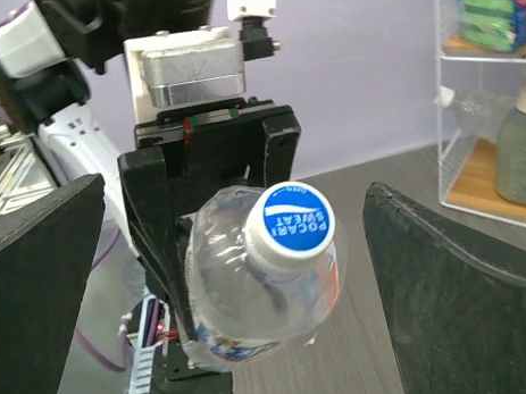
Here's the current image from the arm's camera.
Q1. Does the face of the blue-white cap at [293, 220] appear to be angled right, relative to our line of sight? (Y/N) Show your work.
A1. Normal (right, down, forward): [0.15, -0.35, -0.92]
Result: Y

